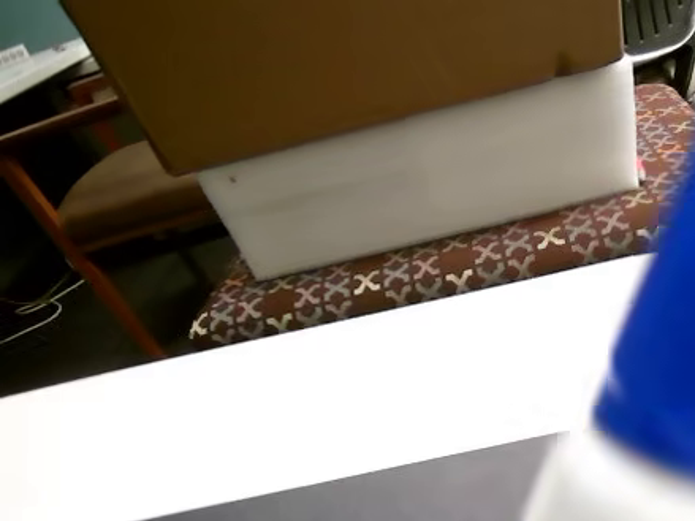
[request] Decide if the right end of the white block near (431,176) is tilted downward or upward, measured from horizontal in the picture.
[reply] Up
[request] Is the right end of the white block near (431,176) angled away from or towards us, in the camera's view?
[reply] Towards
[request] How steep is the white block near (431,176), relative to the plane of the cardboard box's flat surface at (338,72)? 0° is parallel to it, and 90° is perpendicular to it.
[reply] 0°
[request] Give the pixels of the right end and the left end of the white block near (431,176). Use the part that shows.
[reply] (637,119) and (222,234)
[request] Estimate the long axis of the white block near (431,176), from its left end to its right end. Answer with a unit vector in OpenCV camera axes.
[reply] x=0.91, y=-0.27, z=-0.31
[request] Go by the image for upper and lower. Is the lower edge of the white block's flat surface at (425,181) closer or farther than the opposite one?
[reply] Farther
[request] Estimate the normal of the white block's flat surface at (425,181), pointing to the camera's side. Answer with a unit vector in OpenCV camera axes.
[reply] x=-0.14, y=0.51, z=-0.85
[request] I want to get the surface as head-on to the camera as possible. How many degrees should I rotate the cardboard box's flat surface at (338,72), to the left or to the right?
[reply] Turn it 10° right
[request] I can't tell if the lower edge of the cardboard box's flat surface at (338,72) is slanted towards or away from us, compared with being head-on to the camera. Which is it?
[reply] Away
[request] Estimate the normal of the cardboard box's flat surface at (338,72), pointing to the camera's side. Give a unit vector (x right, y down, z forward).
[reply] x=-0.15, y=0.51, z=-0.85
